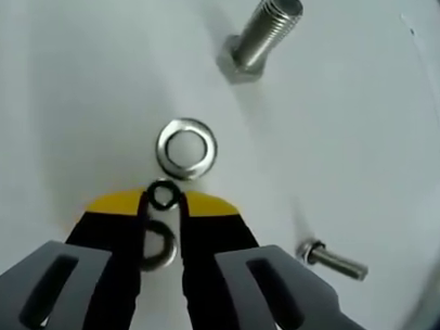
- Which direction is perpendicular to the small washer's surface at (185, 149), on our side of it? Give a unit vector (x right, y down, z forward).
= (0.28, 0.03, -0.96)
